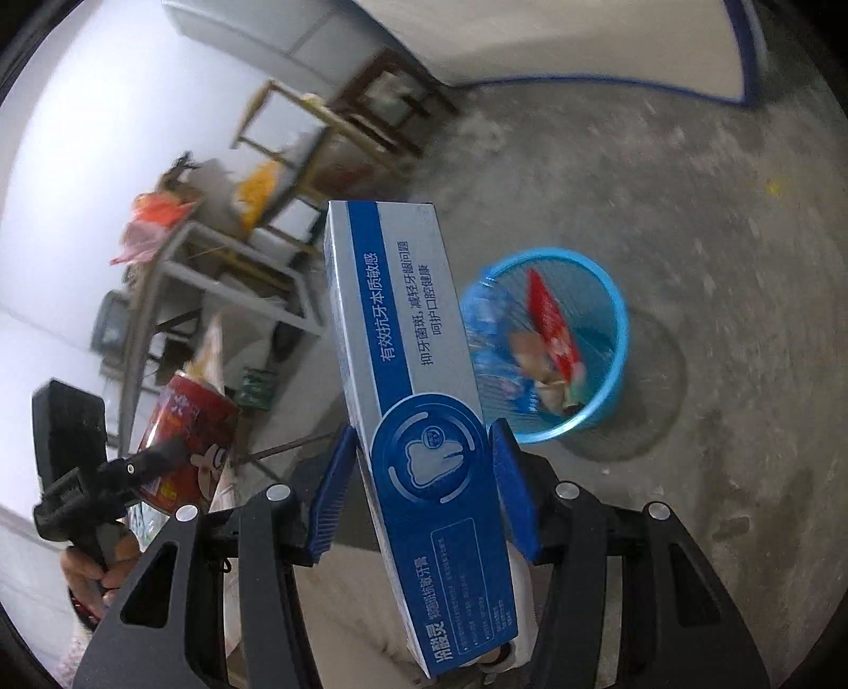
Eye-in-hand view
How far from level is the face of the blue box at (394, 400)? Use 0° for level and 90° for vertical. 55°.
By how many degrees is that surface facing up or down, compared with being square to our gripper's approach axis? Up by 26°.
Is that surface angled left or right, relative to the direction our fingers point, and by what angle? Right by 12°.
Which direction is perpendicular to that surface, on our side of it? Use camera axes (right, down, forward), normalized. [0.20, -0.21, -0.96]
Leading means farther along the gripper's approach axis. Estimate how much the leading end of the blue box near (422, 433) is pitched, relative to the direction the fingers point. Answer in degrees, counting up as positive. 66
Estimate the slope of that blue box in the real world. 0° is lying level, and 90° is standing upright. 19°.
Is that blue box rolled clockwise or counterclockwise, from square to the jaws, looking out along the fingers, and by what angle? Counterclockwise by 13°.
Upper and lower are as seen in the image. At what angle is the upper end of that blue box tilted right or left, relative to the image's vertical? Left by 12°.
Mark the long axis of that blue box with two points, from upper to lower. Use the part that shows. (374, 192) and (475, 667)
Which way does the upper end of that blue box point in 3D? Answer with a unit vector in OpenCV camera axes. [-0.21, -0.96, 0.17]
